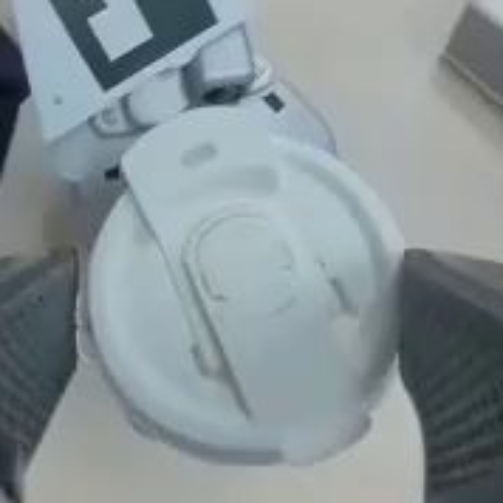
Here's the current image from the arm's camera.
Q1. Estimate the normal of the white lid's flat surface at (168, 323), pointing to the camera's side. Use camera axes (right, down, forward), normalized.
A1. (-0.06, -0.08, -1.00)

